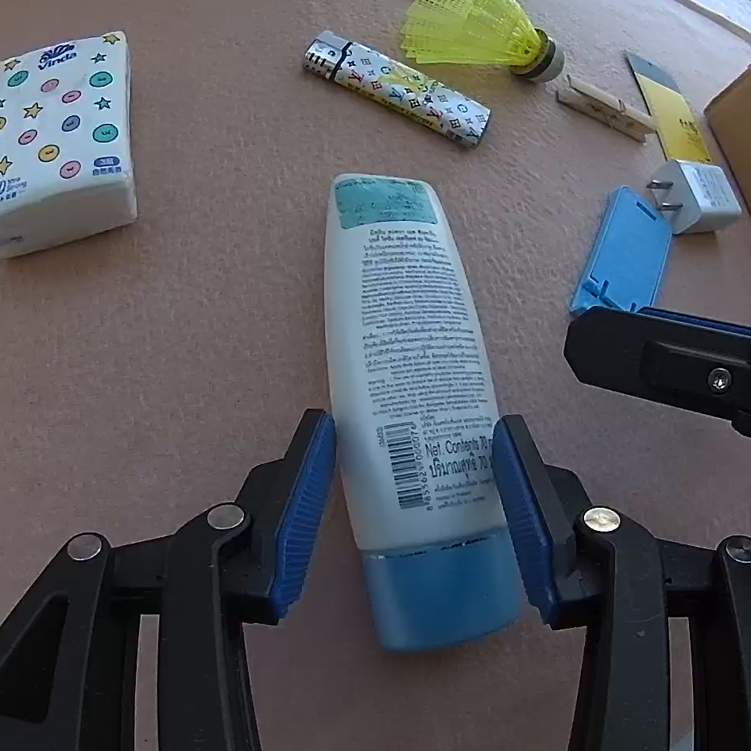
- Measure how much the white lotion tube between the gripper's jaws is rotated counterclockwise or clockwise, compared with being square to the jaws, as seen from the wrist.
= 10° CCW
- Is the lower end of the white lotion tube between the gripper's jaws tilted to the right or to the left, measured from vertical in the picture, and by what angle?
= 8° right
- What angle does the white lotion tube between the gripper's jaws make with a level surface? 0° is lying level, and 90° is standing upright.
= 4°
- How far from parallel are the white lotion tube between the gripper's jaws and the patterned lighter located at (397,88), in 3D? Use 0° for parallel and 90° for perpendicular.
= 61°
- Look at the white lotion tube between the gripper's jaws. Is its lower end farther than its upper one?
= no
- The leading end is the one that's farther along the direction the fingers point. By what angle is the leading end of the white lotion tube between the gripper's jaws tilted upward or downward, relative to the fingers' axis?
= 51° up
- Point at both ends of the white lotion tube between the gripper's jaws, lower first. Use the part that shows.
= (448,646) and (380,168)
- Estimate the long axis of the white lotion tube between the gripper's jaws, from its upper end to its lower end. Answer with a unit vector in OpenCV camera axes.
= [0.11, 0.96, -0.25]
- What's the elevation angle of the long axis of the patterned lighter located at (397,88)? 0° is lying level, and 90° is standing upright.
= 0°
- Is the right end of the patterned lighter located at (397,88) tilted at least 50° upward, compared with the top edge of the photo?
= no
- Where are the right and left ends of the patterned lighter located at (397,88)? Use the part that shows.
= (484,134) and (308,46)
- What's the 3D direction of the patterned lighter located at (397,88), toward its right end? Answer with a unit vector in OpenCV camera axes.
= [0.89, 0.44, 0.12]
